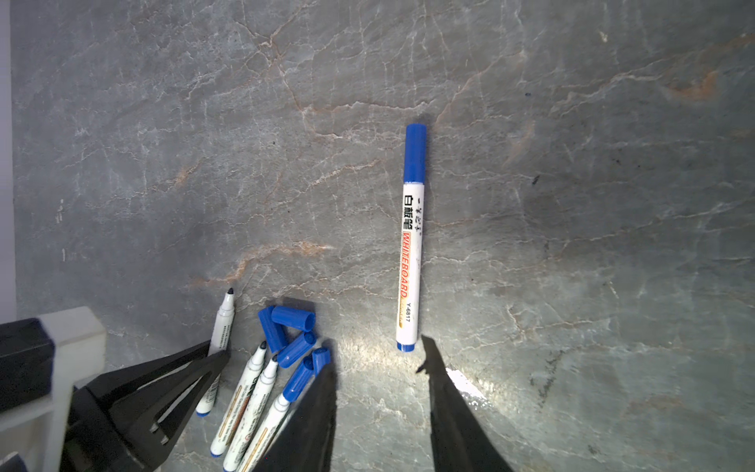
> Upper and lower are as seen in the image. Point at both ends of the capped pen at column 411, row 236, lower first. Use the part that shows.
column 406, row 352 and column 416, row 123
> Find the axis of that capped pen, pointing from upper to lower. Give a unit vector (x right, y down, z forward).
x=-0.04, y=1.00, z=0.08
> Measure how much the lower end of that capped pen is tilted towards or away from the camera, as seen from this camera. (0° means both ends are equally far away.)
Away by 5 degrees.
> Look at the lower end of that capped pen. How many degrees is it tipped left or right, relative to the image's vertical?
Left by 3 degrees.
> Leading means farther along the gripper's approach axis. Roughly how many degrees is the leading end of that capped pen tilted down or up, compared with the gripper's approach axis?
Up by 66 degrees.
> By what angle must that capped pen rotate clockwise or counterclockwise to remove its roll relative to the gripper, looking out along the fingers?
Turn it counterclockwise by 3 degrees.
